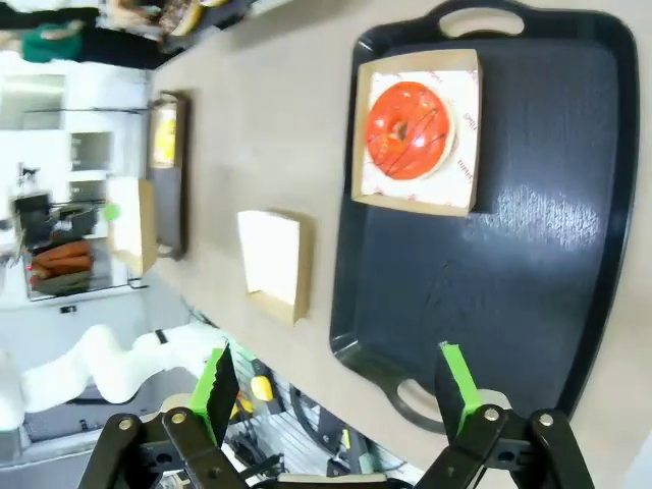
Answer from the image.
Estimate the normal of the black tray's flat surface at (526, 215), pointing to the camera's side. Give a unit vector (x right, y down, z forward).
x=-0.71, y=0.09, z=-0.70
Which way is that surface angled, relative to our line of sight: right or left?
Left
